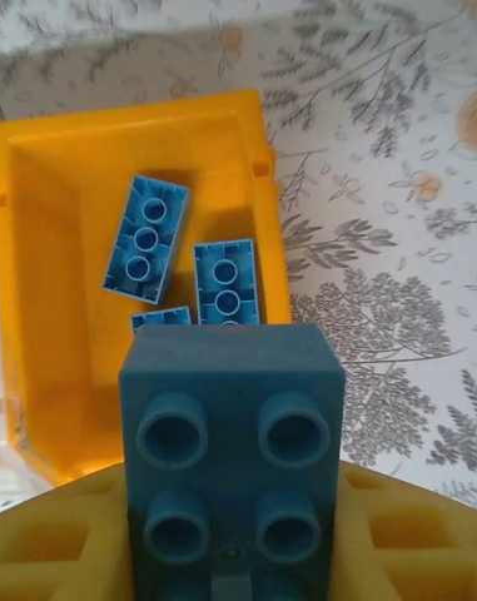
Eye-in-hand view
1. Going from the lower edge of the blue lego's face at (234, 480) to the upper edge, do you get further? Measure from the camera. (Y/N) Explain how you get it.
Normal (right, down, forward): [0.03, 0.22, -0.98]
Result: N
